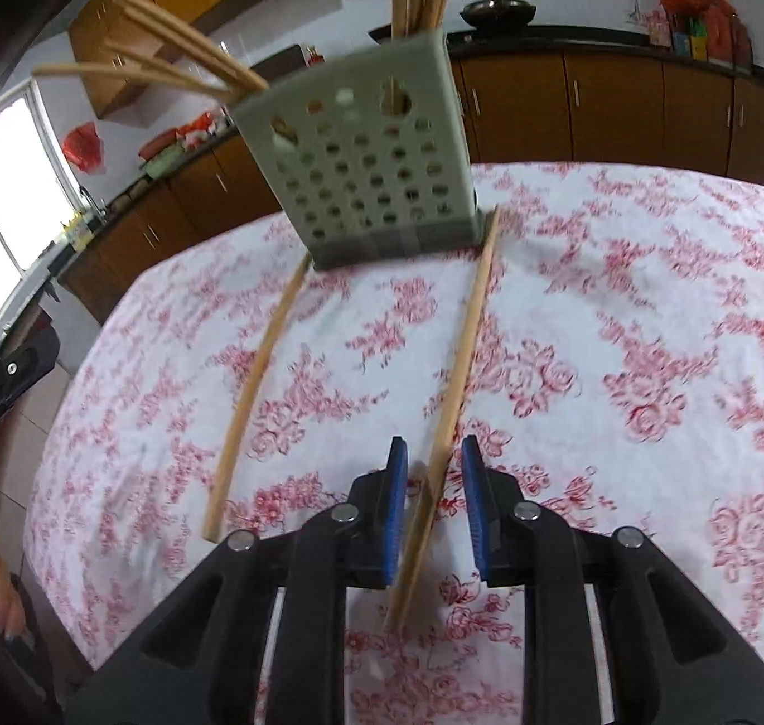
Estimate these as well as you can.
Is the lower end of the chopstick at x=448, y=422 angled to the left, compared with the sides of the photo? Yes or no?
Yes.
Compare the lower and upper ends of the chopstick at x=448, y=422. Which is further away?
The upper end.
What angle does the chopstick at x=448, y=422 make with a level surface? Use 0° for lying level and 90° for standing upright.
1 degree.
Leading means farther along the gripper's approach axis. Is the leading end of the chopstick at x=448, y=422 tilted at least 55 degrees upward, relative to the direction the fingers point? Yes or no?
No.
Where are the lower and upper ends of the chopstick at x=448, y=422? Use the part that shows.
x=391, y=634 and x=497, y=206
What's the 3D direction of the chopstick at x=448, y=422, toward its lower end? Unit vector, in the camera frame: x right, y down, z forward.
x=-0.32, y=0.80, z=-0.50
